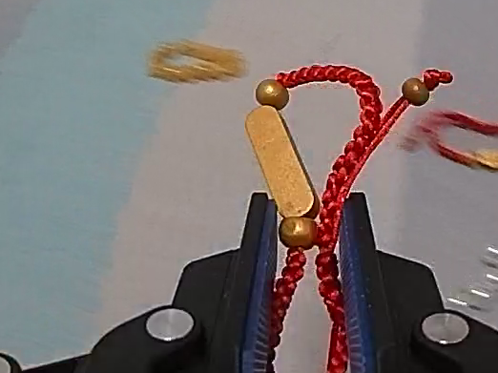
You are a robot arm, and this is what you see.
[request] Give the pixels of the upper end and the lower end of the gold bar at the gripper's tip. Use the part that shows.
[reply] 258,106 and 304,219
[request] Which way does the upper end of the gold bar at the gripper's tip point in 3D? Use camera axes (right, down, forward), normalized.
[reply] x=-0.26, y=-0.76, z=0.59
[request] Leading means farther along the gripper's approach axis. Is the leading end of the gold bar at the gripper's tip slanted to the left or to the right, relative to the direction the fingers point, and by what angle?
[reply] to the left by 22°
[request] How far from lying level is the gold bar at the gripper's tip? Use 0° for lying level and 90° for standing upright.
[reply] 4°
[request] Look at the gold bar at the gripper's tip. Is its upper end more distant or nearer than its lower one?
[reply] more distant
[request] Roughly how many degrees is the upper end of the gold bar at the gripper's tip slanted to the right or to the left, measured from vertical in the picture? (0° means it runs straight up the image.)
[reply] to the left by 22°
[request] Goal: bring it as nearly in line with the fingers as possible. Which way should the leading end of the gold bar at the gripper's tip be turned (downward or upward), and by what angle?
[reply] turn it downward by 27°
